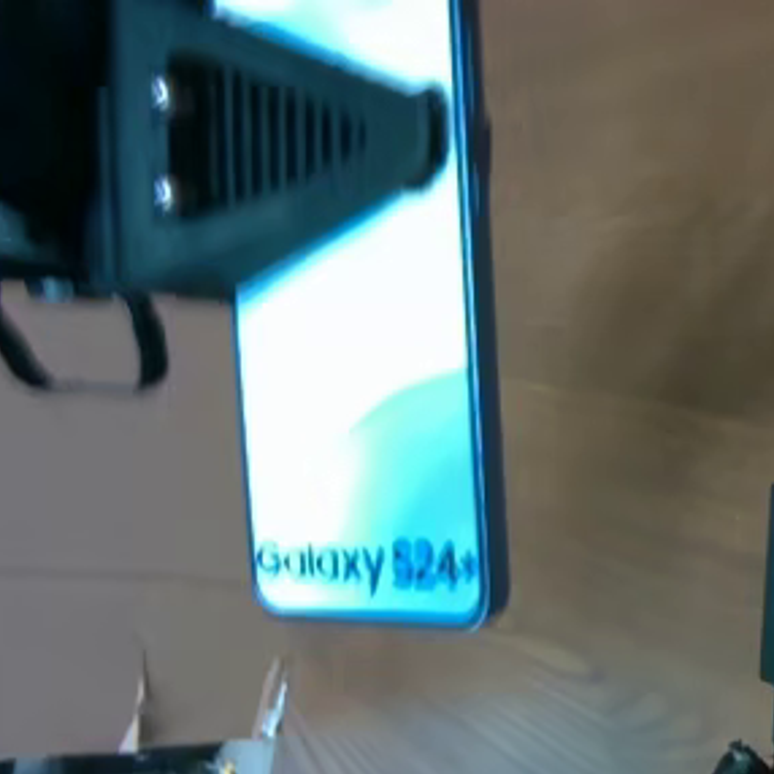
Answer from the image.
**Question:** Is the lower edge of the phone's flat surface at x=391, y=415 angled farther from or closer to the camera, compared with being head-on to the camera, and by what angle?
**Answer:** farther from the camera by 3°

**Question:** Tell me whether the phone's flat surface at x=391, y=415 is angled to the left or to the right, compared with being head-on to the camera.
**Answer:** to the left

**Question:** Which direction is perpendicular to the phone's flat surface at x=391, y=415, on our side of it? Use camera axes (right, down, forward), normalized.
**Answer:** [-0.74, 0.01, -0.68]

